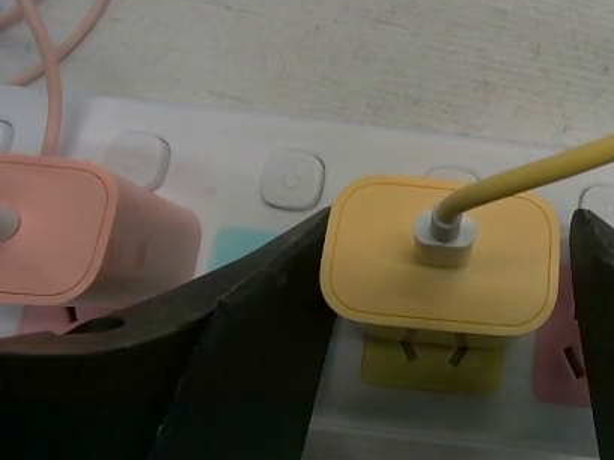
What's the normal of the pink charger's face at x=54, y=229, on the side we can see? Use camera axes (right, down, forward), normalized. x=-0.19, y=-0.19, z=-0.96
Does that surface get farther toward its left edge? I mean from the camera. Yes.
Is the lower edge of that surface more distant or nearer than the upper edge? Nearer.
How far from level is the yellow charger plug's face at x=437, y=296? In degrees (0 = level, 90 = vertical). 3°.
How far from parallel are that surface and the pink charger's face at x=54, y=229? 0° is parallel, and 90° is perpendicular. 3°.
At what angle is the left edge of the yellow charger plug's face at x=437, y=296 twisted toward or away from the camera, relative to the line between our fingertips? 2° toward.
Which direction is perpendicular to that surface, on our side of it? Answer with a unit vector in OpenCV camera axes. x=-0.23, y=-0.23, z=-0.95
